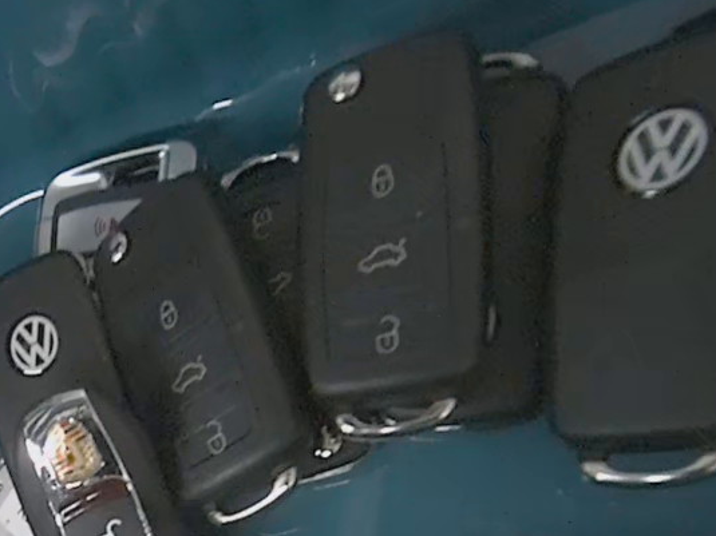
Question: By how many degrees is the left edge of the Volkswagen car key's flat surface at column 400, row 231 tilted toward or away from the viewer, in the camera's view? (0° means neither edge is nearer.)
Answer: Away by 10 degrees

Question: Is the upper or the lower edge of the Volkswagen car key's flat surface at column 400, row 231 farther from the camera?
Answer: Upper

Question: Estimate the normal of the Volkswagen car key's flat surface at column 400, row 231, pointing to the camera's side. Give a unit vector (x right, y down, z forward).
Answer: (-0.21, -0.25, -0.95)

